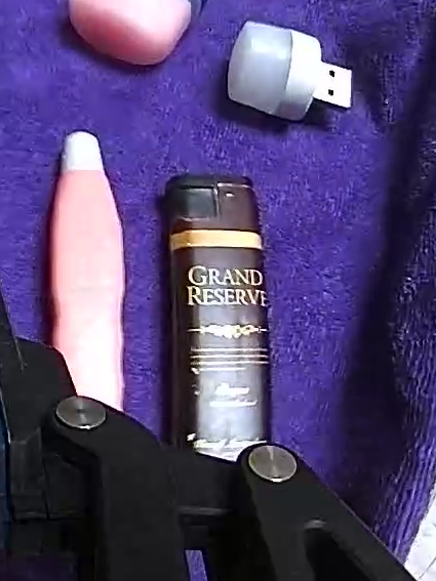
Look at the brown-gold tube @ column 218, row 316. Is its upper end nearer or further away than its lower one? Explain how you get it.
Ends: upper column 213, row 171; lower column 213, row 459
Axis, lower to upper (right, down, forward): [-0.04, -0.95, 0.31]
Result: further away
